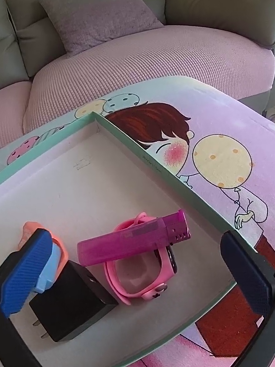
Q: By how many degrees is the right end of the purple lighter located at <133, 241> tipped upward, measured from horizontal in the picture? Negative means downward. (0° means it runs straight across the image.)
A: 15
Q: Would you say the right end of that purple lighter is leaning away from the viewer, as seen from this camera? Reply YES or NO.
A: NO
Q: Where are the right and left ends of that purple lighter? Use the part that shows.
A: <188, 224> and <76, 254>
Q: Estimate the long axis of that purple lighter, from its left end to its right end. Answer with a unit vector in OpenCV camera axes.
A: [0.93, -0.32, -0.17]
